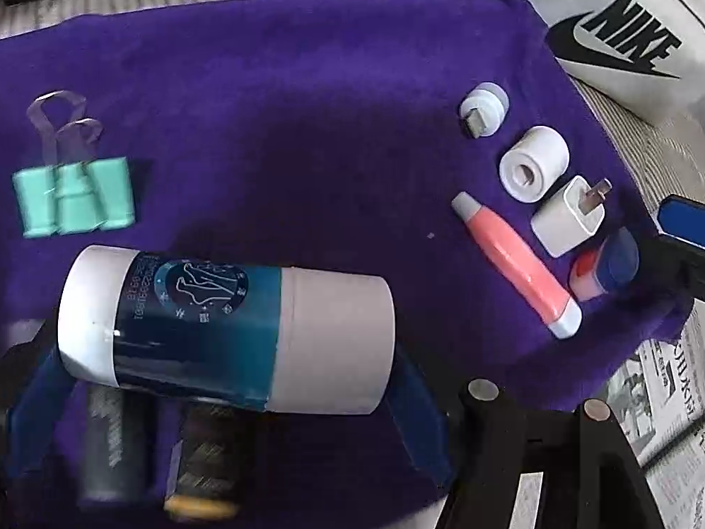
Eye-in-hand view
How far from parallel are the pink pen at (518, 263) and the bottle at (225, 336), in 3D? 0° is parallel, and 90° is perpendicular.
41°
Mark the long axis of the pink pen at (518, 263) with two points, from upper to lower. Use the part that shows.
(456, 196) and (575, 333)
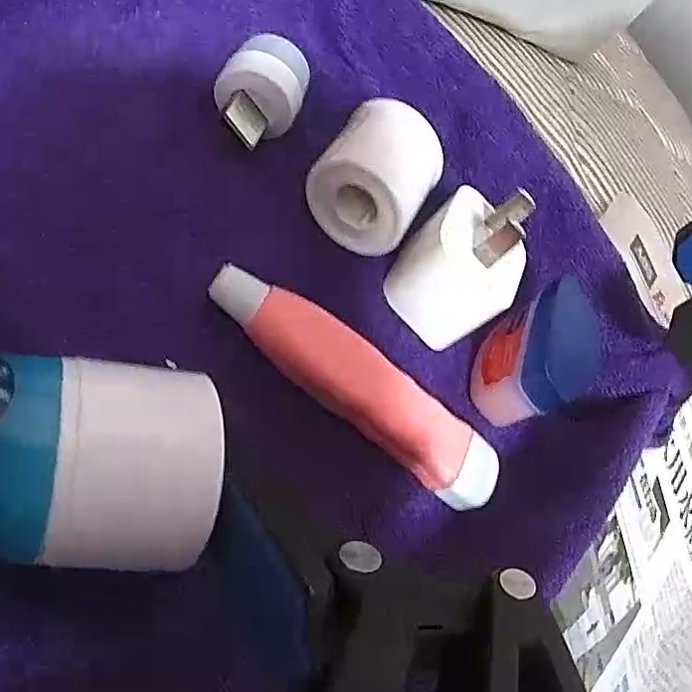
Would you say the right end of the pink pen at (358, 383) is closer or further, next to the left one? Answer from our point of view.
Further
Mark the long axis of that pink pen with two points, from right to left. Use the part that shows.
(492, 494) and (216, 277)
